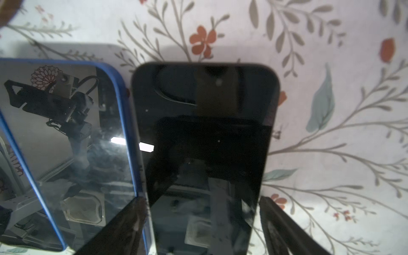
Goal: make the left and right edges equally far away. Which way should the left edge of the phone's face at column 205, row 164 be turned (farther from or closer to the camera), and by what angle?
Turn it closer to the camera by 1 degree.

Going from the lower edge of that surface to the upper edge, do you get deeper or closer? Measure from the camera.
Closer.

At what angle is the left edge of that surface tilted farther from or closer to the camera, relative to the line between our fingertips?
Farther by 3 degrees.

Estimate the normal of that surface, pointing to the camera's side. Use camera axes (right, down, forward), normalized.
x=-0.03, y=0.39, z=-0.92

